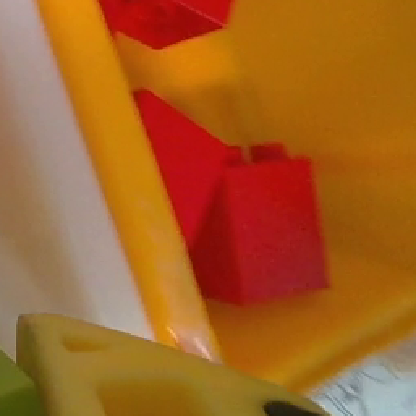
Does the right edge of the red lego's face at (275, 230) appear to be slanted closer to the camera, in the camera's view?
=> No
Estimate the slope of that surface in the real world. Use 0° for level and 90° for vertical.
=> 2°
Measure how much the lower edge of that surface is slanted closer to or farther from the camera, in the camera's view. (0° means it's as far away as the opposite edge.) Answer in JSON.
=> {"direction": "farther", "degrees": 4}
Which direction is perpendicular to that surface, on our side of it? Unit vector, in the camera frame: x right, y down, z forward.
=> x=0.67, y=0.03, z=-0.74
